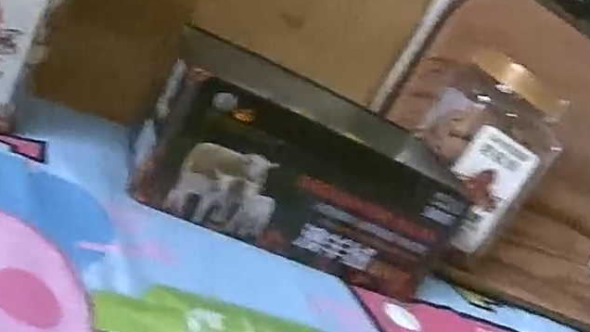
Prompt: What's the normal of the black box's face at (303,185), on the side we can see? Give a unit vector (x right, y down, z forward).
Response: (0.22, 0.38, -0.90)

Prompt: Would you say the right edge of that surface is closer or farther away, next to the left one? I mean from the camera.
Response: farther away

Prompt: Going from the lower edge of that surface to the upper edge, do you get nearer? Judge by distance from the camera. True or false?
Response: true

